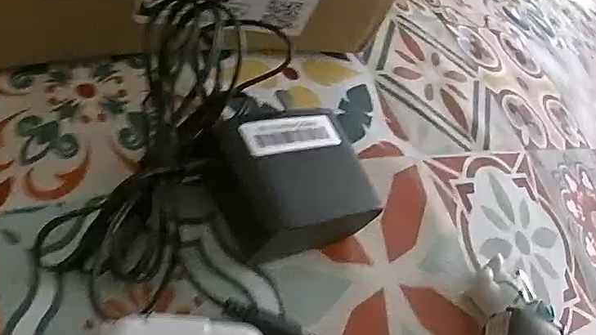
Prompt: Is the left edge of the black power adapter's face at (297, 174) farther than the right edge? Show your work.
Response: Normal (right, down, forward): (0.49, -0.48, -0.73)
Result: nope

